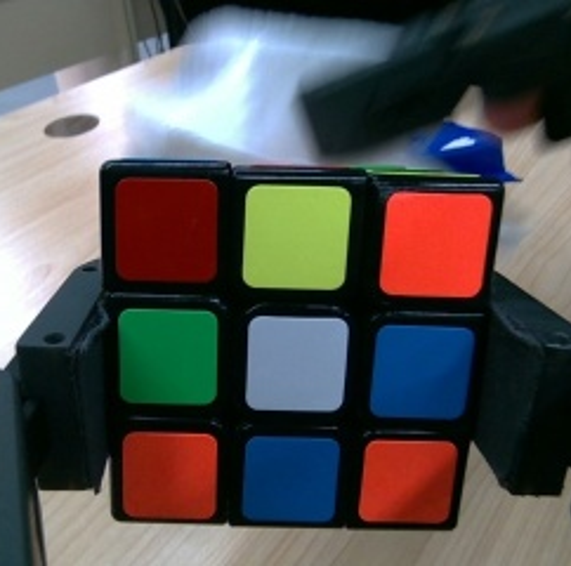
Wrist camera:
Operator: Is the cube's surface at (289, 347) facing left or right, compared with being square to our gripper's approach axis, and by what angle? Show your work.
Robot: Normal (right, down, forward): [0.08, 0.16, -0.98]
Fingers: [-0.11, -0.30, 0.95]
Result: left by 2°
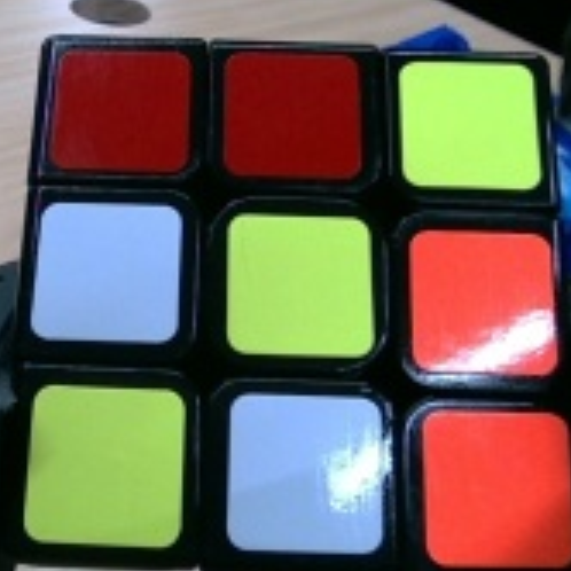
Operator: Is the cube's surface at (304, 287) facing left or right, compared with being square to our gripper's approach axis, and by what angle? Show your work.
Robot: Normal (right, down, forward): [0.16, -0.23, -0.96]
Fingers: [-0.12, -0.28, 0.95]
Result: right by 3°
